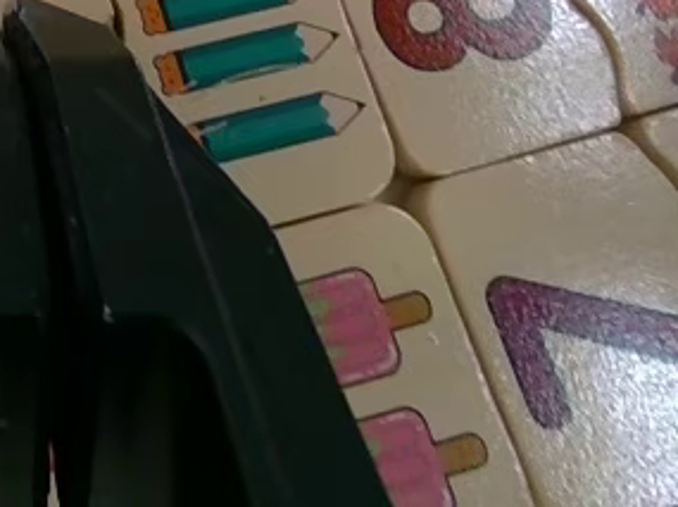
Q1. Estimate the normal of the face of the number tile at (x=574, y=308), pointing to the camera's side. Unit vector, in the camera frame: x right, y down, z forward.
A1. (0.39, -0.03, -0.92)

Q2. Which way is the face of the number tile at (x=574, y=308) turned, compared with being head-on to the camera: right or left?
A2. Right.

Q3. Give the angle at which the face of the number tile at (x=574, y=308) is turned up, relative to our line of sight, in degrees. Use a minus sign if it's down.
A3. 1

